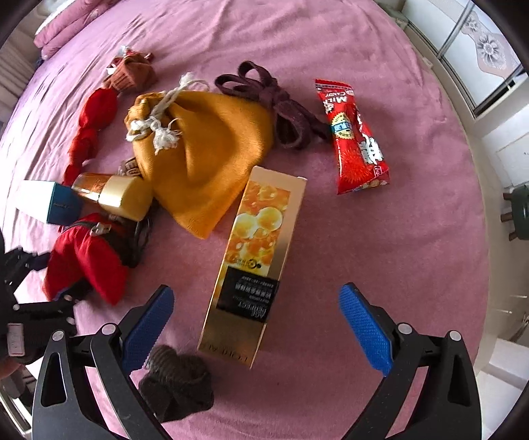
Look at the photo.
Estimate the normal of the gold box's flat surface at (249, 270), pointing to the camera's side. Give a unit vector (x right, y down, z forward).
(-0.03, -0.20, -0.98)
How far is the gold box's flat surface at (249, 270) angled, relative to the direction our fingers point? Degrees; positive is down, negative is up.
-24
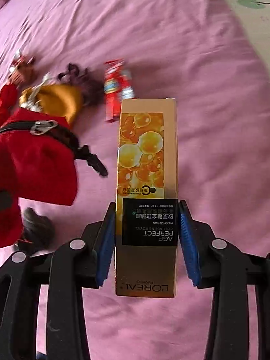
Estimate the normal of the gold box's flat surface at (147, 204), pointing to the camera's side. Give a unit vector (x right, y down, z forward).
(-0.14, -0.13, -0.98)
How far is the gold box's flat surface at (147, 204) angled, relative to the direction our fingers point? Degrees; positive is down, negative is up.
-29
